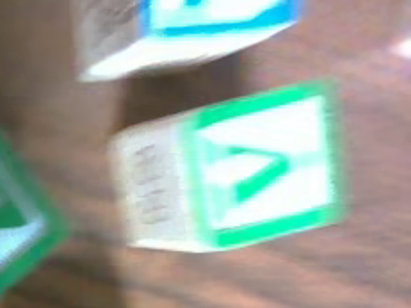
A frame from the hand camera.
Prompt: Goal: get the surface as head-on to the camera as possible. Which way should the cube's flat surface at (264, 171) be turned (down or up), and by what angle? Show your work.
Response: Normal (right, down, forward): x=0.54, y=-0.06, z=-0.84
Result: Turn it down by 2°

